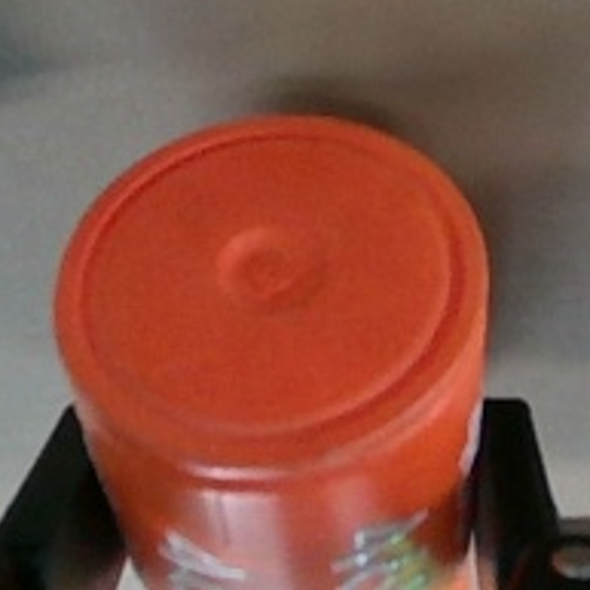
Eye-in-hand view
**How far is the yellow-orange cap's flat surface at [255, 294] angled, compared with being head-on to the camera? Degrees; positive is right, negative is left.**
-12

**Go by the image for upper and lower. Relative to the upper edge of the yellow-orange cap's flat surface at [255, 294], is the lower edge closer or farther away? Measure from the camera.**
closer

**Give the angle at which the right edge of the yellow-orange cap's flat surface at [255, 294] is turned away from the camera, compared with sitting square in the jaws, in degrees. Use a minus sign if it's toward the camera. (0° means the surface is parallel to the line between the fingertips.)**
-5

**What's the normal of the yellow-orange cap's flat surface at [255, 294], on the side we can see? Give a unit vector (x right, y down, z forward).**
(-0.16, -0.49, -0.86)

